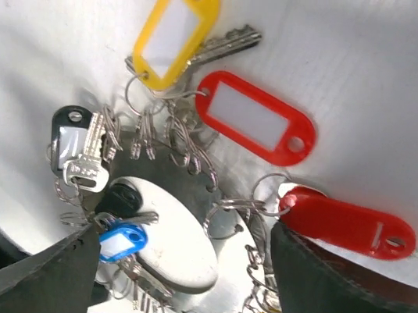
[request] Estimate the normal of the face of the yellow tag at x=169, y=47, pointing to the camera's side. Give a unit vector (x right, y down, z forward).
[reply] x=-0.52, y=0.42, z=-0.75
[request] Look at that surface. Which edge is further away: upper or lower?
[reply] Lower
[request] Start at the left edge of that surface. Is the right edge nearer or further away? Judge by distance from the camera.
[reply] Nearer
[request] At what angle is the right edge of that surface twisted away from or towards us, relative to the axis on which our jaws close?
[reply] Towards by 34°
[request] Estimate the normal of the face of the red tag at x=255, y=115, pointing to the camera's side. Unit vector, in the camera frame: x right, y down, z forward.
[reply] x=-0.50, y=0.43, z=-0.75
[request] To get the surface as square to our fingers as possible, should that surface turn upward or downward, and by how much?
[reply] Turn it down by 14°
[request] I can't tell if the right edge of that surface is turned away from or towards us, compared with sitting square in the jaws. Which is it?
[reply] Towards
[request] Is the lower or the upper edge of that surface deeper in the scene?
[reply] Lower
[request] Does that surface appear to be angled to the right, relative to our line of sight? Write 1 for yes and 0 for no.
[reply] 0
